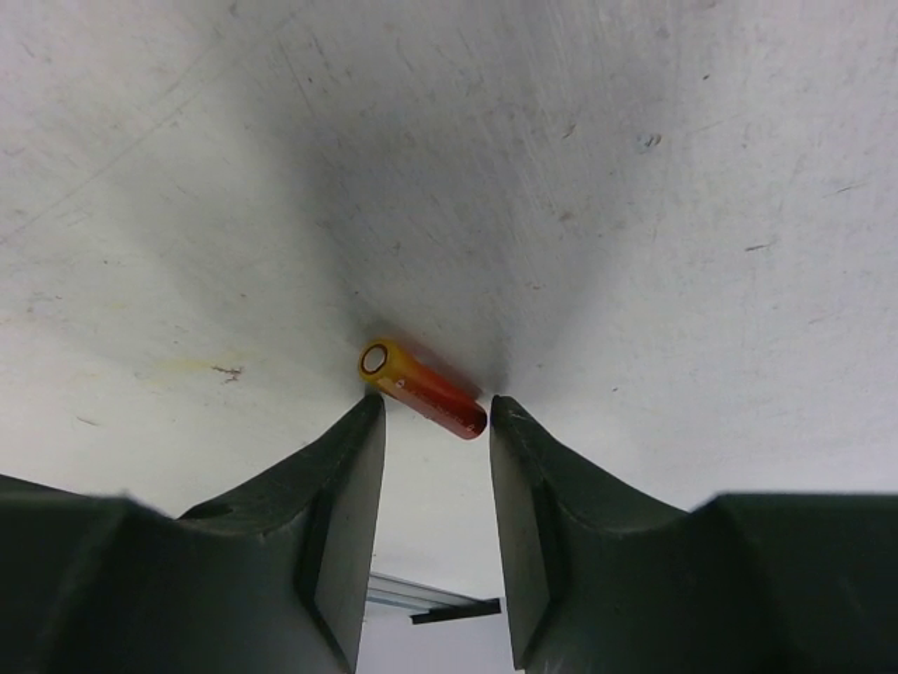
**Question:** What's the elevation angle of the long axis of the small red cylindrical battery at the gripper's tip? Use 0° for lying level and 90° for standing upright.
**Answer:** 4 degrees

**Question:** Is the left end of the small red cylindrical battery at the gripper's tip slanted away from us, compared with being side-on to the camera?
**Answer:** no

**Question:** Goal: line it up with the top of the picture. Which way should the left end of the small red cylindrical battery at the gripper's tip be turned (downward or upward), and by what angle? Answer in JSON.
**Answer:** {"turn": "down", "degrees": 33}

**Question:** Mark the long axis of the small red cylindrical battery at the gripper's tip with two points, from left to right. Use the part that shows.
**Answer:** <363, 349> and <483, 429>

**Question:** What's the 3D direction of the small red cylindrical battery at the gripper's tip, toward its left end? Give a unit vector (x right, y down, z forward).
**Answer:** x=-0.58, y=-0.47, z=-0.67

